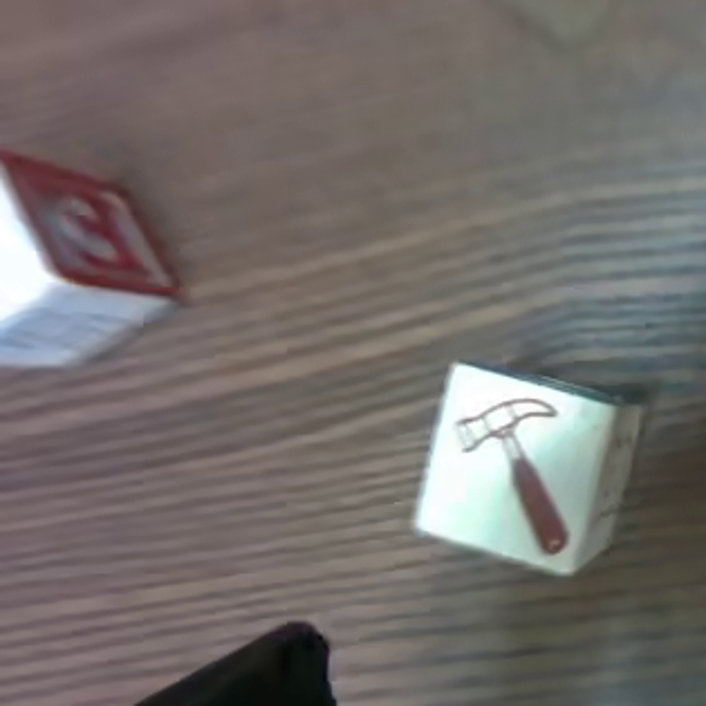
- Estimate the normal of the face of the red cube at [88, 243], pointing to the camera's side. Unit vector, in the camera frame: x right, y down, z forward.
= x=0.73, y=-0.50, z=-0.47
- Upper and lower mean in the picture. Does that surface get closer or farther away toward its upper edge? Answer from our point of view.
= Farther away.
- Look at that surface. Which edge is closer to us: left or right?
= The left edge.
